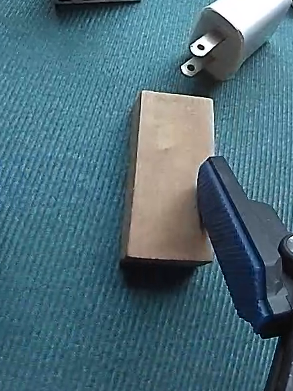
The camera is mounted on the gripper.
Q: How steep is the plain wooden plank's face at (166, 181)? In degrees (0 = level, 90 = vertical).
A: 4°
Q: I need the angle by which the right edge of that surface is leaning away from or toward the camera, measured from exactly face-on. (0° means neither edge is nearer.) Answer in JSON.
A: {"direction": "away", "degrees": 14}
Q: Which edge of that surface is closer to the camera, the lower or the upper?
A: Lower
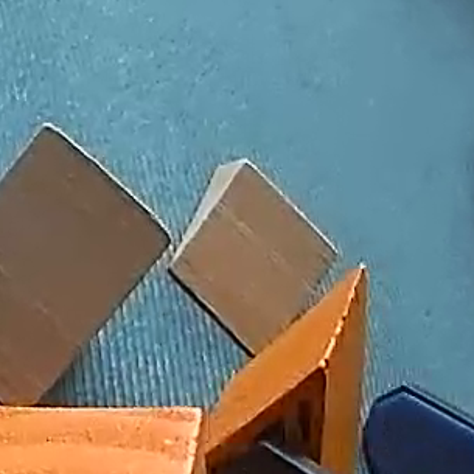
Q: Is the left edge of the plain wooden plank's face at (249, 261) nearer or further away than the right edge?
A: Nearer
